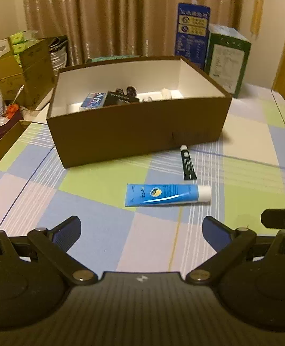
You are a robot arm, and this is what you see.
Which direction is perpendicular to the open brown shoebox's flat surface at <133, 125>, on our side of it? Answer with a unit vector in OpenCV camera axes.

[0.25, 0.75, -0.61]

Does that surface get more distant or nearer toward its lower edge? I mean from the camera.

more distant

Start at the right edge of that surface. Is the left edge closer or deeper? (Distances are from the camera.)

closer

